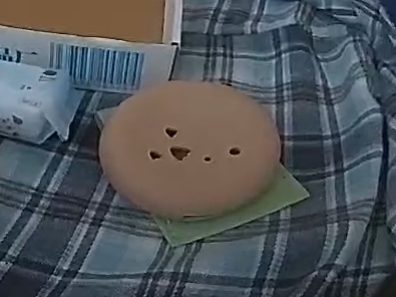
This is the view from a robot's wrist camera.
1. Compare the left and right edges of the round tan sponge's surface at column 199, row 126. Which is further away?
the right edge
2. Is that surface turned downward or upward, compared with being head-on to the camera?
up
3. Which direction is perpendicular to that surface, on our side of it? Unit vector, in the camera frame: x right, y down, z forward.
[0.12, -0.60, -0.79]
